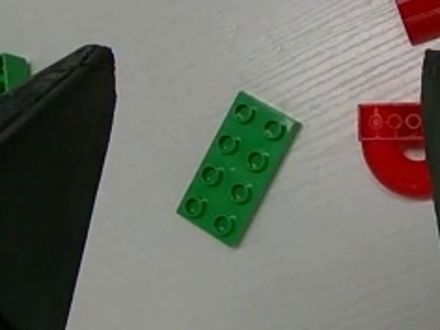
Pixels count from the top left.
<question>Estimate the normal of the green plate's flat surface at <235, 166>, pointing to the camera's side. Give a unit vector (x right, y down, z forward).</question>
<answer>(-0.30, 0.00, -0.95)</answer>
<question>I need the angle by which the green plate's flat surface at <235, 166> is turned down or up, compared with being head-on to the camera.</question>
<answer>0 deg</answer>
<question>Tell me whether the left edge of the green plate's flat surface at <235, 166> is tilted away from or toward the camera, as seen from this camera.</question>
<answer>away from the camera</answer>
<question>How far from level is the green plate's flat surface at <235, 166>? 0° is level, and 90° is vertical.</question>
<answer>3 deg</answer>
